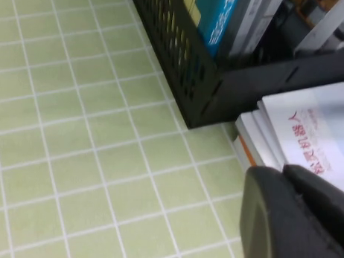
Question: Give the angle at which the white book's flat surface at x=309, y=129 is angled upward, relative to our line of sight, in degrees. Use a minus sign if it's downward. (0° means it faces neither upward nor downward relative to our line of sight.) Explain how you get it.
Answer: Normal (right, down, forward): [0.11, -0.50, -0.86]
Result: 33

